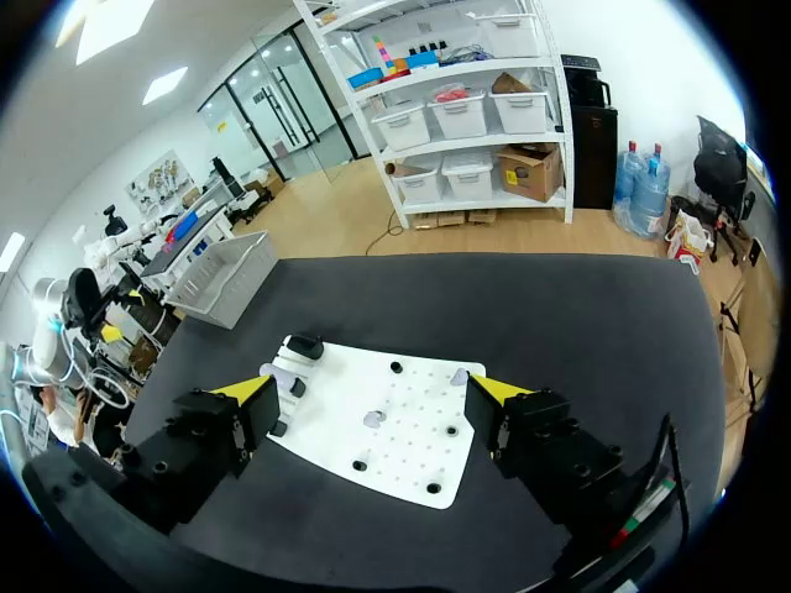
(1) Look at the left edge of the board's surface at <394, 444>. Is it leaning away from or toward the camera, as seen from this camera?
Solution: away from the camera
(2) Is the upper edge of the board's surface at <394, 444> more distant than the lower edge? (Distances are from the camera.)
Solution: yes
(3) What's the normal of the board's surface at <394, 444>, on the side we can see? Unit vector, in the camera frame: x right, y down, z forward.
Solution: [-0.32, -0.63, -0.71]
